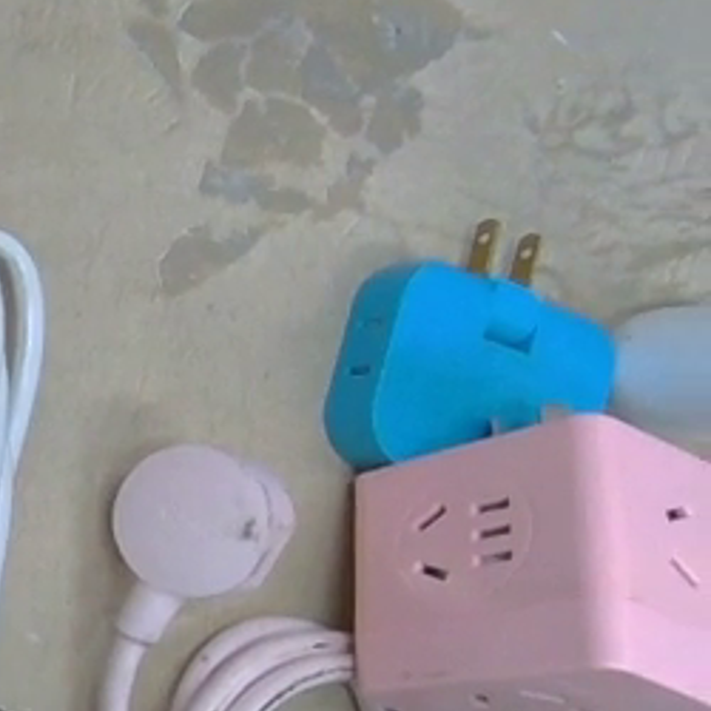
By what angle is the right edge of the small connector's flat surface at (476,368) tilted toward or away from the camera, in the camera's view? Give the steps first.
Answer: Normal (right, down, forward): [0.67, -0.06, -0.74]
Result: 46° away from the camera.
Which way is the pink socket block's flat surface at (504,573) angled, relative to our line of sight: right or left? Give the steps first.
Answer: Normal (right, down, forward): [-0.67, -0.33, -0.66]
Result: Left.
